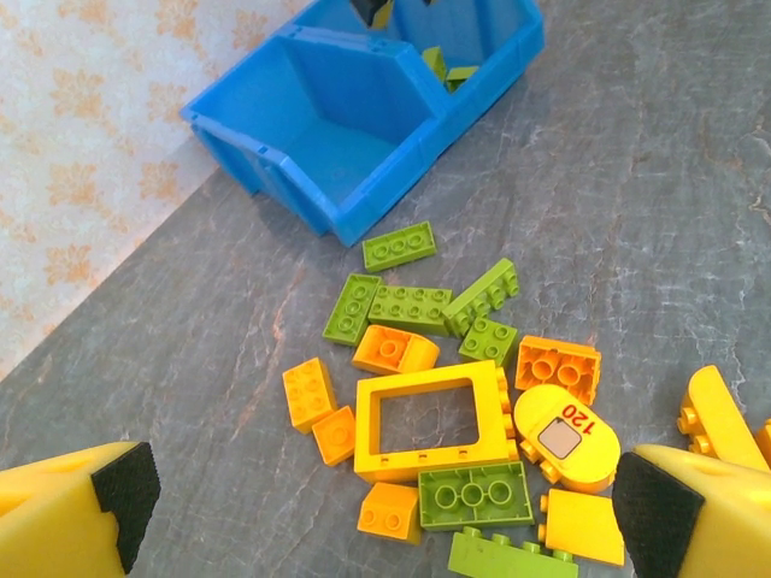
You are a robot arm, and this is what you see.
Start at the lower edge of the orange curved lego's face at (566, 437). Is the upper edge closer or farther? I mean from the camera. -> Farther.
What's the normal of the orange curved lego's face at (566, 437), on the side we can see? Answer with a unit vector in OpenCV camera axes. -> x=-0.33, y=-0.54, z=-0.78
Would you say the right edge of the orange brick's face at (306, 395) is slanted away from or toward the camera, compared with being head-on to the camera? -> Toward.
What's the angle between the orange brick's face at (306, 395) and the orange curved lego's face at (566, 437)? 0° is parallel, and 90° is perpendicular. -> 2 degrees.
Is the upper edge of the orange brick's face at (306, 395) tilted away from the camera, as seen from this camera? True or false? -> True.
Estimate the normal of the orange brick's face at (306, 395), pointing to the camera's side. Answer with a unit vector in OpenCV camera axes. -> x=-0.29, y=-0.56, z=-0.78
